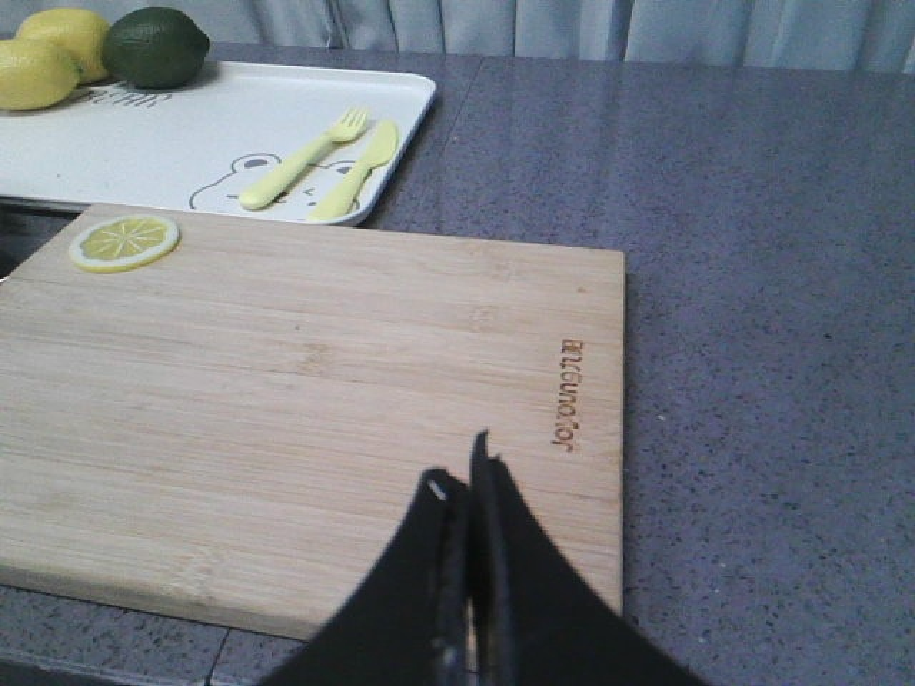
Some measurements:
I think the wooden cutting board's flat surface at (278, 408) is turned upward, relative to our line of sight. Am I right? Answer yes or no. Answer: Yes
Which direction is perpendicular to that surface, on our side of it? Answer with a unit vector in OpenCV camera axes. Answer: (-0.01, -0.76, -0.65)
